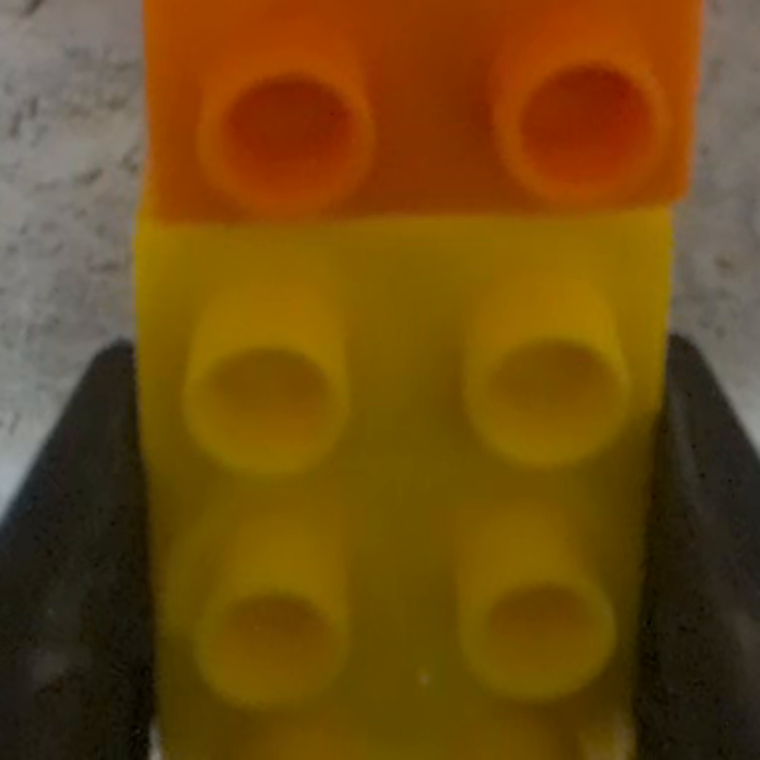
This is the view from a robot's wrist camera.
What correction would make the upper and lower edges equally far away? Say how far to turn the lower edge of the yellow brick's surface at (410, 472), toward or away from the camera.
Turn it toward the camera by 41°.
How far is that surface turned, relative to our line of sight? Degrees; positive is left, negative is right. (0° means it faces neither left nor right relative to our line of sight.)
-5
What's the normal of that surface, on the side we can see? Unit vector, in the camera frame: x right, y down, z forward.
x=0.05, y=0.62, z=-0.79
